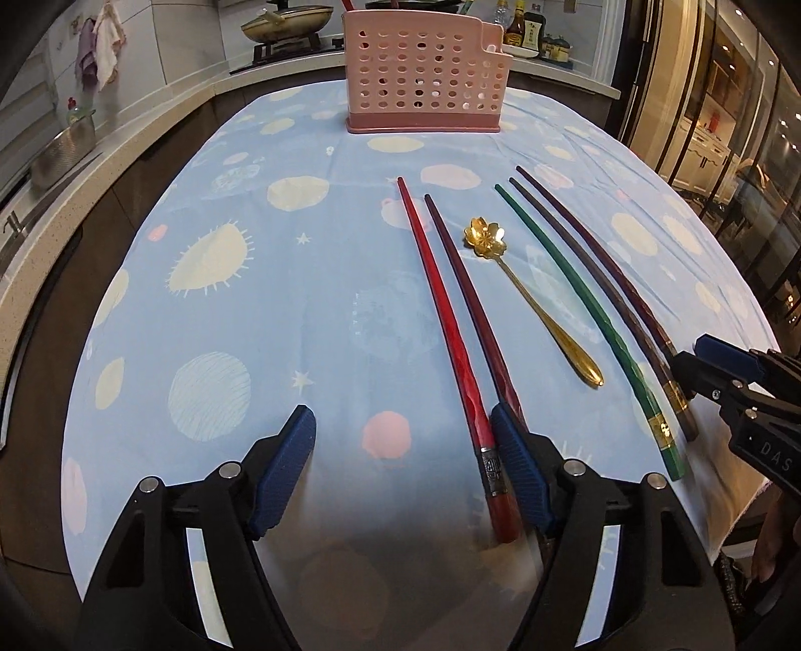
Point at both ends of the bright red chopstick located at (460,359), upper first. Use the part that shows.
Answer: (398,177) and (508,542)
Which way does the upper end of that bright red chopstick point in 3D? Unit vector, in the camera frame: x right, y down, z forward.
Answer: (-0.17, -0.82, 0.55)
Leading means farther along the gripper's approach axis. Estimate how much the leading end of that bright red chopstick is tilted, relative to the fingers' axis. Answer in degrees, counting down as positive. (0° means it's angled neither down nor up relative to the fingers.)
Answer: -41
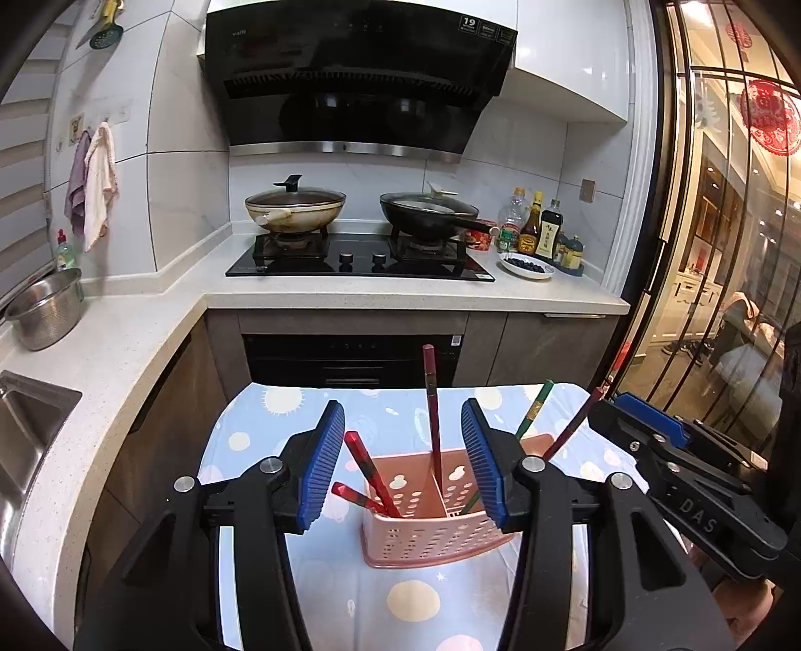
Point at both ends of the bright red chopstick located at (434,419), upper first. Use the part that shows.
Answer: (427,344) and (439,493)
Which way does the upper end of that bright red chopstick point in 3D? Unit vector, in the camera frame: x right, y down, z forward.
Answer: (-0.11, -0.96, -0.25)
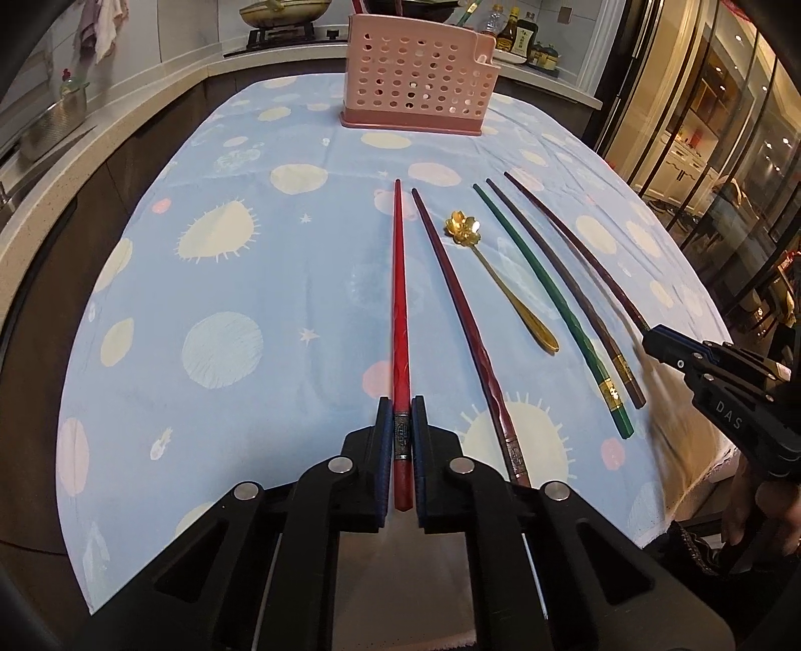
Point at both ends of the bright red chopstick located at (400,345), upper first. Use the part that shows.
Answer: (397,179) and (403,511)
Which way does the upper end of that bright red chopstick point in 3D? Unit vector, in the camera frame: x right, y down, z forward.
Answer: (-0.02, -0.78, 0.63)
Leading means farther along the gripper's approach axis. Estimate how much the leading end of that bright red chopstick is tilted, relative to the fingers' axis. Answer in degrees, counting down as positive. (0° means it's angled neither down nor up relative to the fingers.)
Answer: -36
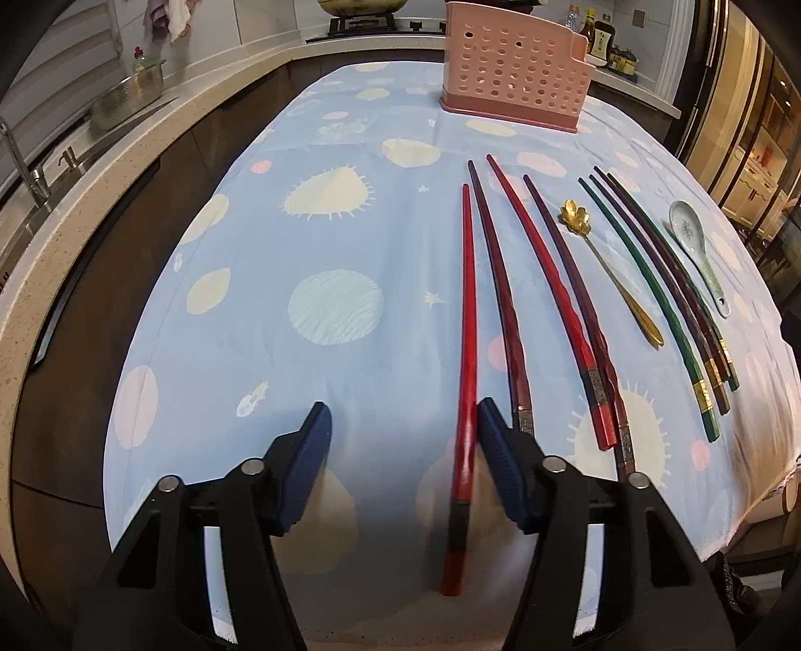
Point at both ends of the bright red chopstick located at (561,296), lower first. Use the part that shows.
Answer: (609,449) and (487,155)
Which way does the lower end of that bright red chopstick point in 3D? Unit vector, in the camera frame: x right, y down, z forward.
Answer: (0.07, 0.85, -0.52)
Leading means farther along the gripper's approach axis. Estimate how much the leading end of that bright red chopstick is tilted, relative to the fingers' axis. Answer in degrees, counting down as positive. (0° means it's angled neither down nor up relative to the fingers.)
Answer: -43
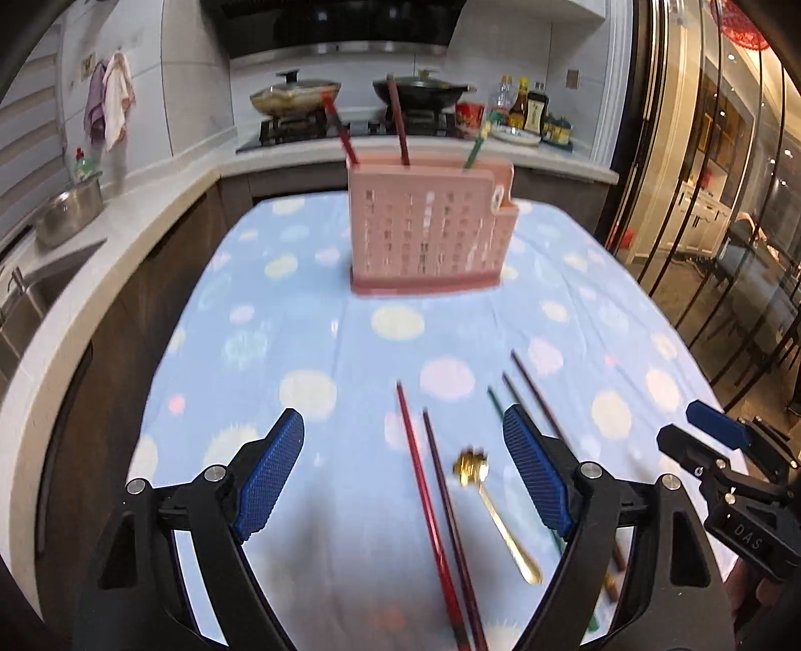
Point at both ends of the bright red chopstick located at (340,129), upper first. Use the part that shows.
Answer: (324,93) and (356,165)
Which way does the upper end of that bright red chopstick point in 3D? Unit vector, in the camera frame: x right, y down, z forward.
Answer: (-0.25, -0.46, -0.85)
